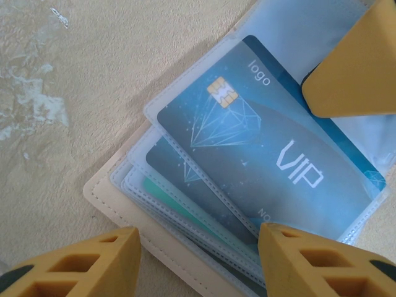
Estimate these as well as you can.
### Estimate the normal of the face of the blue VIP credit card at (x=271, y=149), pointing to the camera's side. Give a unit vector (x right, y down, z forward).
[0.09, -0.10, -0.99]

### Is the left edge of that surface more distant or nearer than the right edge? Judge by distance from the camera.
nearer

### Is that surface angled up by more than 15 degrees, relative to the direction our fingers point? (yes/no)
yes

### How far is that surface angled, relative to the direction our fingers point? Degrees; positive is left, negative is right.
-6

